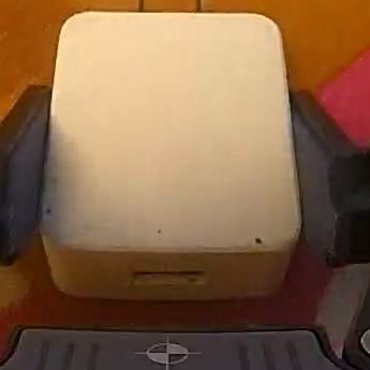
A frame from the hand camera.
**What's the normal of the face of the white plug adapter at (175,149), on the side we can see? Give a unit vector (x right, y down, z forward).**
(0.02, -0.38, -0.92)

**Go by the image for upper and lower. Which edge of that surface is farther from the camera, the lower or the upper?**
the upper edge

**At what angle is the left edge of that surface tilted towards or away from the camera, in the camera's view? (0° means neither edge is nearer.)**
towards the camera by 1 degree

